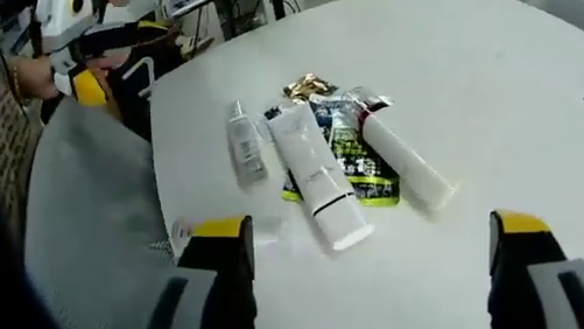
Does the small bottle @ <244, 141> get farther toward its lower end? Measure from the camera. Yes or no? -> No
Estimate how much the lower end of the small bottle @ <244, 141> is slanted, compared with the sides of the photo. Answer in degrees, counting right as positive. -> 16
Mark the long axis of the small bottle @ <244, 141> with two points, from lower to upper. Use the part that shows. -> <256, 181> and <234, 101>
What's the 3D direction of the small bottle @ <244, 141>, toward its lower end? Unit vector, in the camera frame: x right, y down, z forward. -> (0.34, 0.72, -0.60)
